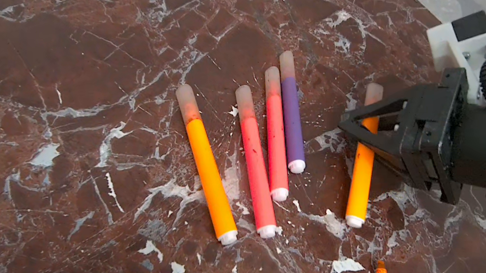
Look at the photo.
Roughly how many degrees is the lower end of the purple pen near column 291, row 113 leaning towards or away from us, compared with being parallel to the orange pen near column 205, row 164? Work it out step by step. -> Ends: lower column 297, row 173; upper column 285, row 51
Axis, upper to lower (right, down, forward): x=0.00, y=0.82, z=-0.57
Other ends: lower column 230, row 244; upper column 181, row 85
Other axis, upper to lower: x=0.33, y=0.83, z=-0.44
Result: 12° towards
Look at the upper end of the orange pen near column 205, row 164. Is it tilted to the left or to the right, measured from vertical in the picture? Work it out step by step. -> Ends: upper column 181, row 85; lower column 230, row 244
Result: left
